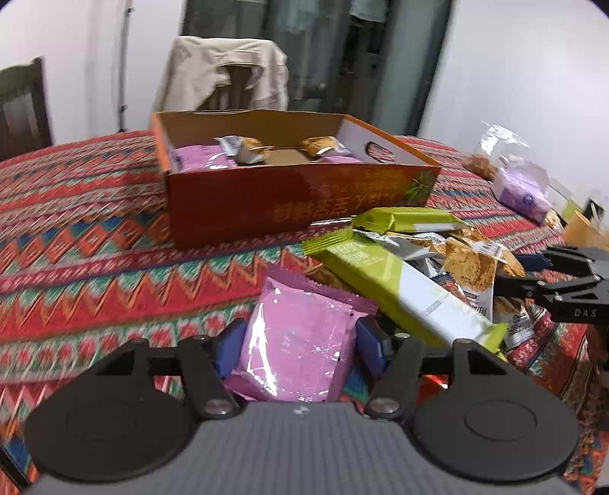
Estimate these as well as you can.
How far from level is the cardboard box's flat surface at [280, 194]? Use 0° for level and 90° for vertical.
87°
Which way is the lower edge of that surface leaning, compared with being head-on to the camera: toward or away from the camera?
Away from the camera
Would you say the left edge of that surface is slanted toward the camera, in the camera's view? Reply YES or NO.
YES
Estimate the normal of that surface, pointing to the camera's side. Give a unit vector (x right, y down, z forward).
(0.47, 0.63, -0.61)
